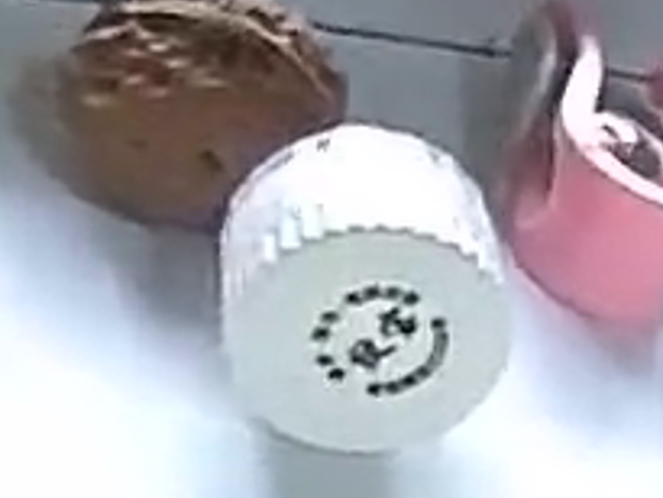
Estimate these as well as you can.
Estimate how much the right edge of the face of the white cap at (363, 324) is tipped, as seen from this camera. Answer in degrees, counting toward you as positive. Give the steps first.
Normal (right, down, forward): (0.10, 0.50, -0.86)
Result: -8

